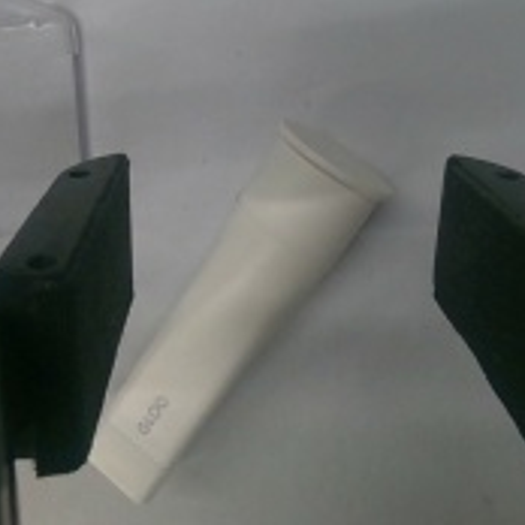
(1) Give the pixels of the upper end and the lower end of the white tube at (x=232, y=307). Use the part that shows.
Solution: (x=346, y=148) and (x=108, y=480)
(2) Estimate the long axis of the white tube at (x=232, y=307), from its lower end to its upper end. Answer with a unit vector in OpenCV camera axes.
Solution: x=0.55, y=-0.76, z=-0.34
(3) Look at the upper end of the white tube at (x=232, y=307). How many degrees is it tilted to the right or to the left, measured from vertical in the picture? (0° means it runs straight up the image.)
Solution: Right by 36°
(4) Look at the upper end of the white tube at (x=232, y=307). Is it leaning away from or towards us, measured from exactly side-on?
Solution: Towards
